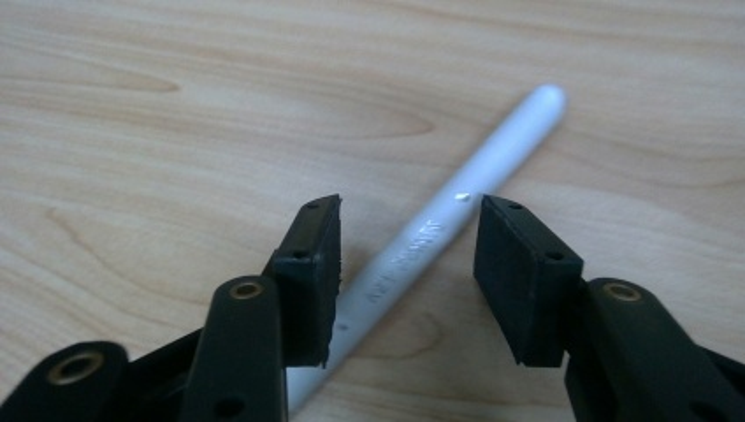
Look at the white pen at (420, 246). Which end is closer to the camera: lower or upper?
Lower
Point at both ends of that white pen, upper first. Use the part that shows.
(555, 85) and (285, 405)
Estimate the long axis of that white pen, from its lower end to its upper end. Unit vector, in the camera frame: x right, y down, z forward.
(0.66, -0.74, 0.14)
